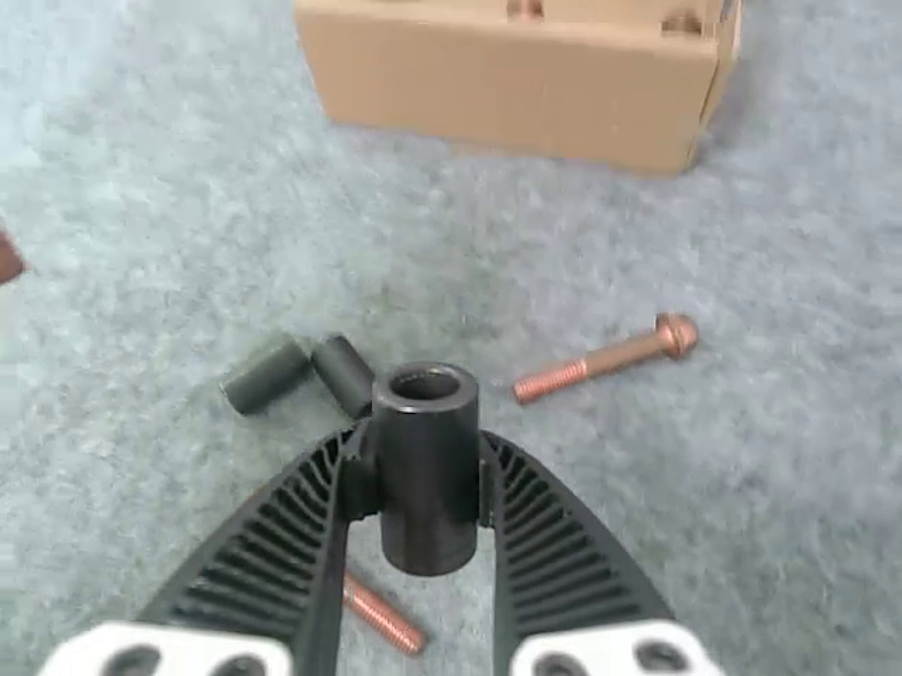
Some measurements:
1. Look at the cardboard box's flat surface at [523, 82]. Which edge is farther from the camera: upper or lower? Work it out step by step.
Normal (right, down, forward): (-0.29, 0.85, -0.43)
Result: Lower
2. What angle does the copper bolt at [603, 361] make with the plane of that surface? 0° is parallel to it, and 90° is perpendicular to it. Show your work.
Ends: left [514, 392]; right [697, 329]
Axis, right to left (right, down, forward): (-0.95, 0.33, 0.00)
Other normal: (-0.29, 0.85, -0.43)
Result: 34 degrees
